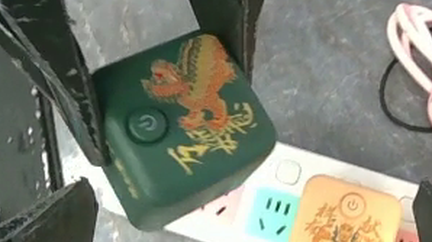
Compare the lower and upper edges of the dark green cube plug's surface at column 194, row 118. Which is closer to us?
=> lower
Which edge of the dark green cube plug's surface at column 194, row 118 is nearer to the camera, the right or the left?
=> left
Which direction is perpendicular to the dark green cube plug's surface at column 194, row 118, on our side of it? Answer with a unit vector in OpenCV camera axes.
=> x=0.19, y=-0.32, z=-0.93
